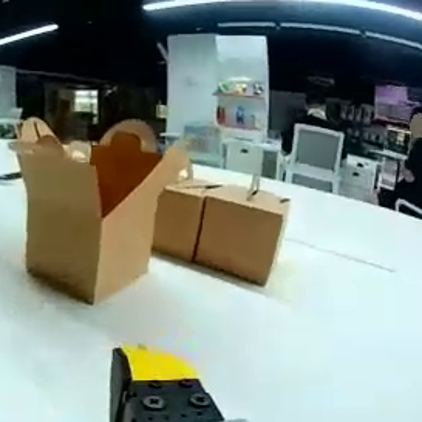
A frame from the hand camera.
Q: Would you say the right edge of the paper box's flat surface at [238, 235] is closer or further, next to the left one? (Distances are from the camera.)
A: closer
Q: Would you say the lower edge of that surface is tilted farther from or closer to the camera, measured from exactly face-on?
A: farther from the camera
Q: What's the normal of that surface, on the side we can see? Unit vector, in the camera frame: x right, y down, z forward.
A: (-0.32, 0.20, -0.93)
